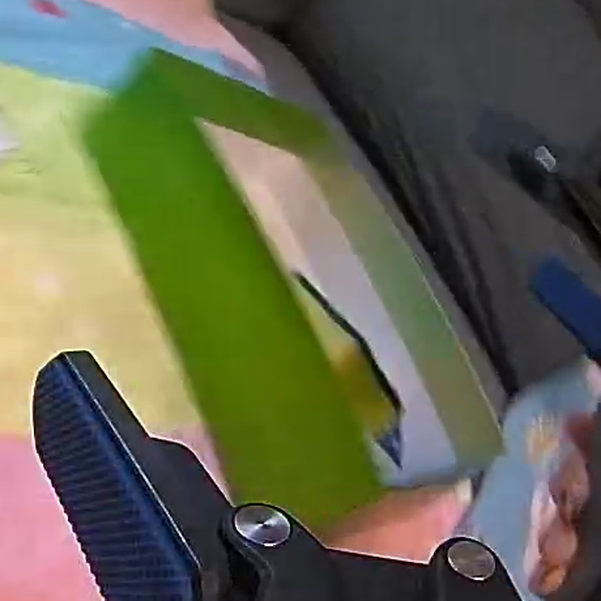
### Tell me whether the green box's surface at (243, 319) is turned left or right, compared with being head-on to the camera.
Left.

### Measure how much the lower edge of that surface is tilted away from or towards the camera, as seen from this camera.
3° towards the camera.

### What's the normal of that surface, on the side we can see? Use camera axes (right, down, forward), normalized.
x=-0.55, y=-0.05, z=-0.83

